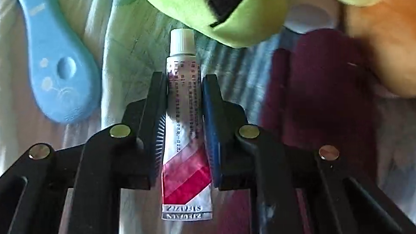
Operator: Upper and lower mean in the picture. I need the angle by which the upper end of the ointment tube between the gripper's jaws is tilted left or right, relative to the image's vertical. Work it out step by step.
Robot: Ends: upper (182, 28); lower (186, 221)
Result: 1° left
